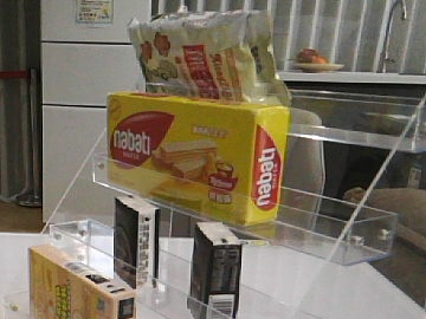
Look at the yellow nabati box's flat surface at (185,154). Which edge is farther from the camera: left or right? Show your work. Normal (right, down, forward): (-0.72, 0.10, -0.69)
Result: Left
